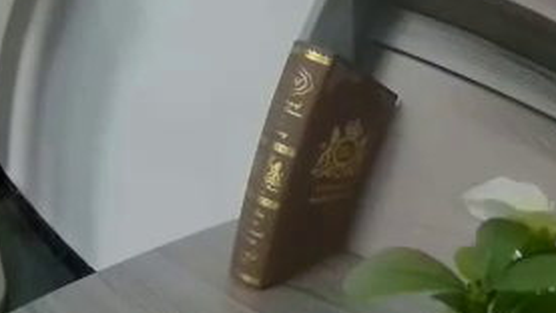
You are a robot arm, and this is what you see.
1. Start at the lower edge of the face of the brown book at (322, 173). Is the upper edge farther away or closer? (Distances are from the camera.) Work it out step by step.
Normal (right, down, forward): [0.70, 0.37, -0.62]
Result: closer
